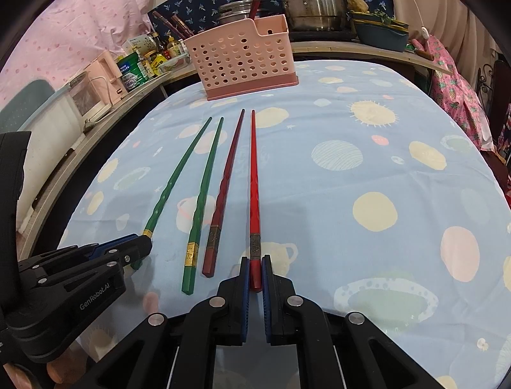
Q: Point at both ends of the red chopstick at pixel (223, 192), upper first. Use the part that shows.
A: (243, 109) and (207, 277)
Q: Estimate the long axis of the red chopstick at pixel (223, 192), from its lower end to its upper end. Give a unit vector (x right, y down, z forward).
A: (0.06, -0.76, 0.65)
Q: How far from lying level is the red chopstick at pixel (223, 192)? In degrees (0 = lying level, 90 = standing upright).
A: 0°.
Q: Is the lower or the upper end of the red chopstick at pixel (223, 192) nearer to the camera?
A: Lower.
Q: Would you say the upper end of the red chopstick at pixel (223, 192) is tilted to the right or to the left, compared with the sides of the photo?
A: Right.
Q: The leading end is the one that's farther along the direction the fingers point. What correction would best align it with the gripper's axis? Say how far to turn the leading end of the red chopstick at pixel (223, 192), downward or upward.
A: Turn it down by 40°.
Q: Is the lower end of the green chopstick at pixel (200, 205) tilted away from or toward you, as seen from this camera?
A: Toward.
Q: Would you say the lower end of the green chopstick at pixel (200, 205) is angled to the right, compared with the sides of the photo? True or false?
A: False.
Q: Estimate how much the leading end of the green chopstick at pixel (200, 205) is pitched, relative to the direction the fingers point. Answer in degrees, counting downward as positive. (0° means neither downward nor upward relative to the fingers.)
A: -39
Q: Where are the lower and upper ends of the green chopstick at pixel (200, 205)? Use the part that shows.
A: (187, 294) and (222, 117)
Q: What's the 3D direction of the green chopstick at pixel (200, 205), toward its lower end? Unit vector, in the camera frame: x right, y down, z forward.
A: (0.01, 0.75, -0.66)
